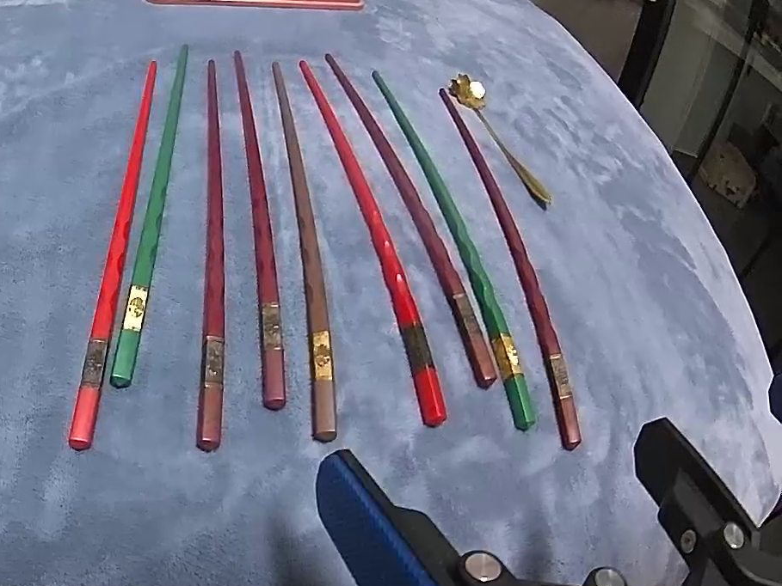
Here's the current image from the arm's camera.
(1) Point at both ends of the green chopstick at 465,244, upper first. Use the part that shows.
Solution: 373,71 and 526,430
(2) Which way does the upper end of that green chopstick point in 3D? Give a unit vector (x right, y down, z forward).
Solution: (-0.24, -0.79, 0.56)
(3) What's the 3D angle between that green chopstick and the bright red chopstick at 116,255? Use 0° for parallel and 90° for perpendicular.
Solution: 5 deg
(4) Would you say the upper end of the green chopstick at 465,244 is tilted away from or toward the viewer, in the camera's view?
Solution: away from the viewer
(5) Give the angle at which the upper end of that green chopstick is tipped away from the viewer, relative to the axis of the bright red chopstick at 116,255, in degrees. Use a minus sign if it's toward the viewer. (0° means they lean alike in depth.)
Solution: -3
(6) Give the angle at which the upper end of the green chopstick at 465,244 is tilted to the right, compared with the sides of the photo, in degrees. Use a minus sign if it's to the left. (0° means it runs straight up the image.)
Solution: -23
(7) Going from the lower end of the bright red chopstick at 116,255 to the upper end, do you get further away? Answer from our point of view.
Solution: yep
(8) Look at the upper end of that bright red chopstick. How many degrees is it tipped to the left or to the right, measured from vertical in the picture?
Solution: to the right by 11 deg
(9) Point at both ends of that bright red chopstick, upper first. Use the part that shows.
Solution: 153,61 and 78,450
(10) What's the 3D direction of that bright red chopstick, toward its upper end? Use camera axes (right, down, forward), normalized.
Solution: (-0.16, -0.80, 0.58)
